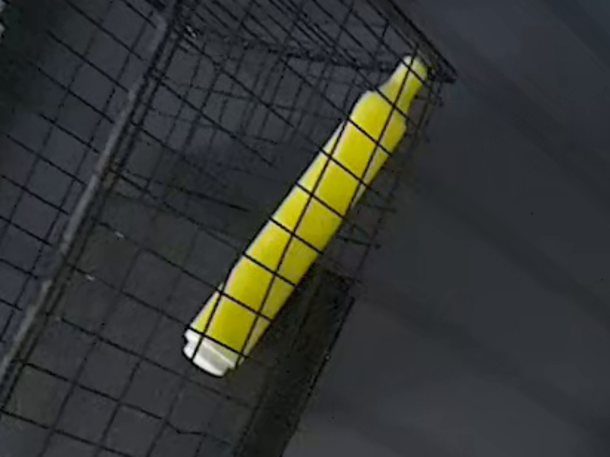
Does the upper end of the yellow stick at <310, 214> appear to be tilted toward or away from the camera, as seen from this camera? Away.
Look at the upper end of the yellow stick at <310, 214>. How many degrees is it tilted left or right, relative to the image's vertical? Right by 36°.
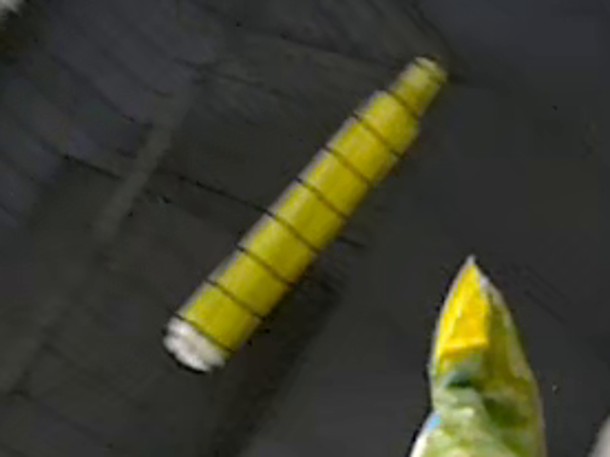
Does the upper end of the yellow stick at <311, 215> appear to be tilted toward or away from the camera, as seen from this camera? Away.
